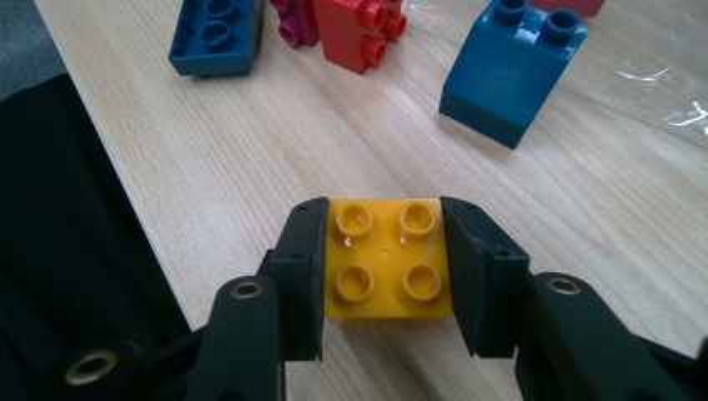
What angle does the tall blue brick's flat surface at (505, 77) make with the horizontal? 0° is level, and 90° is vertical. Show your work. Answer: Normal (right, down, forward): (-0.47, 0.30, -0.83)
Up: (-0.09, -0.40, -0.91)
Result: 47 deg
